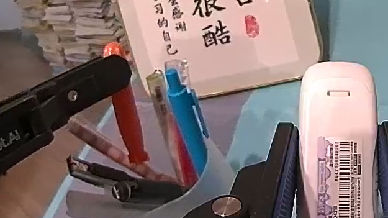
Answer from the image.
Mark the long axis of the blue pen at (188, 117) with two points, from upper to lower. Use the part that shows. (172, 60) and (206, 174)
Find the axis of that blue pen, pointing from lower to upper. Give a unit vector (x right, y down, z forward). x=-0.24, y=-0.86, z=-0.45
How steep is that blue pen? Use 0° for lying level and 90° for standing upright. 71 degrees
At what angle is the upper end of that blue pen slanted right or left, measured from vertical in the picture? left by 17 degrees
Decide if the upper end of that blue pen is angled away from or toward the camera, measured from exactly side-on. toward the camera
